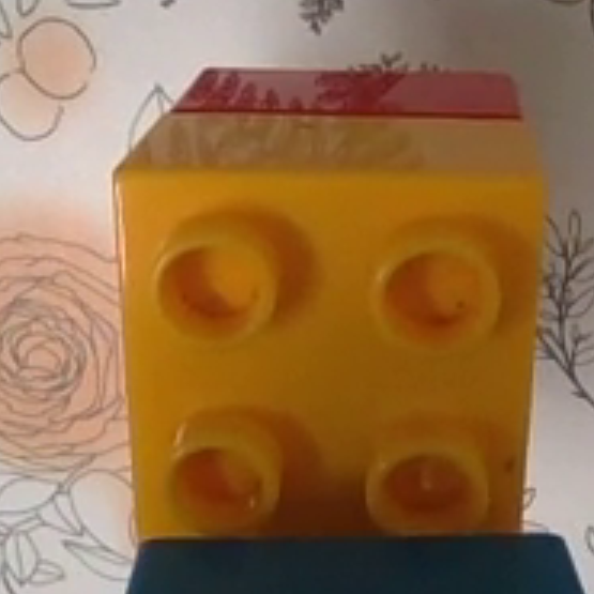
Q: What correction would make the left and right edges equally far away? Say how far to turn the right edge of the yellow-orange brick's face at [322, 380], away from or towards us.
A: Turn it 4° away from us.
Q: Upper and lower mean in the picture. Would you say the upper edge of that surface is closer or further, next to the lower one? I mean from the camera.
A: Closer.
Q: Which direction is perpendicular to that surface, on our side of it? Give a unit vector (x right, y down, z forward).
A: (-0.09, 0.28, -0.95)
